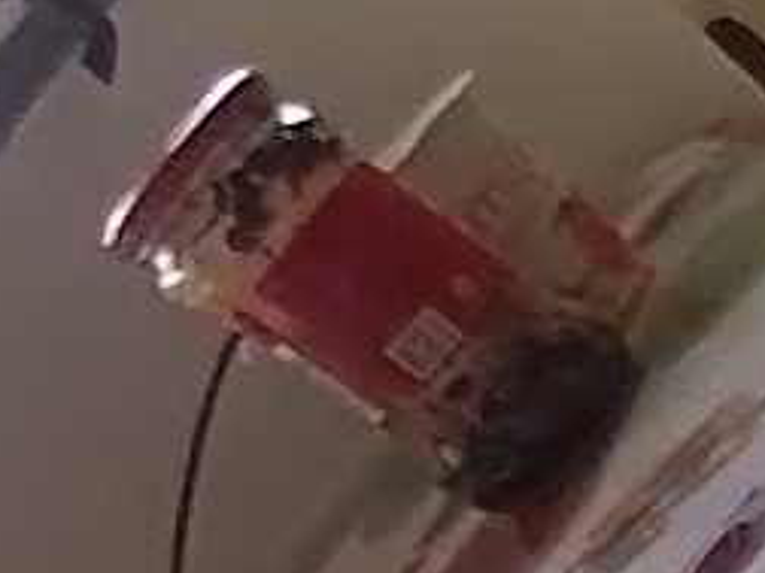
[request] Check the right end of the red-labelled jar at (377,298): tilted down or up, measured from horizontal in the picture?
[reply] Down.
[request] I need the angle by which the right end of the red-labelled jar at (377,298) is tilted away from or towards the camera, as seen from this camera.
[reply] Away by 4°.
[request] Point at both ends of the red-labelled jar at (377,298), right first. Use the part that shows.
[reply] (587,456) and (162,149)
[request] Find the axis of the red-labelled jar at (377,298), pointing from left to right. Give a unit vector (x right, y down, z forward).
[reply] (0.79, 0.61, 0.07)
